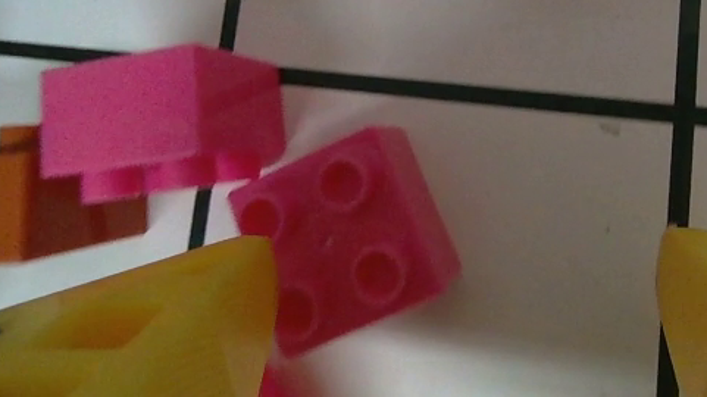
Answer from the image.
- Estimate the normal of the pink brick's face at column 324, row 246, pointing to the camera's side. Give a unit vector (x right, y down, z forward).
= (-0.28, 0.08, -0.96)
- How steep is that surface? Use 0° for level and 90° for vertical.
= 4 degrees
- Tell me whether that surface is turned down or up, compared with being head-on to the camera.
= down
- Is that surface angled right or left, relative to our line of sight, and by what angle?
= left by 19 degrees
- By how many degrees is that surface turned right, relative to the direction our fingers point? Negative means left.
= -7
